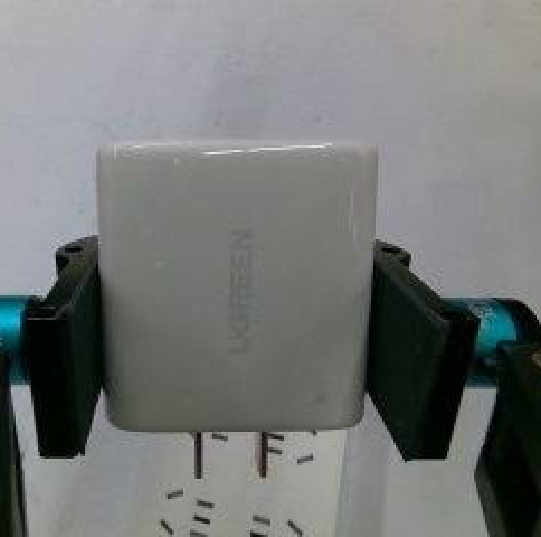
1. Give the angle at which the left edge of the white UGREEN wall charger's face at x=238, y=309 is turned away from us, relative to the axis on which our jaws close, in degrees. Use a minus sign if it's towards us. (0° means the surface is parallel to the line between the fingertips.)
1
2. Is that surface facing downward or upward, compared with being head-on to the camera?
Downward.
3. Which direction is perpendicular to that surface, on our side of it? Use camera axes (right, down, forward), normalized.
[0.15, 0.21, -0.97]
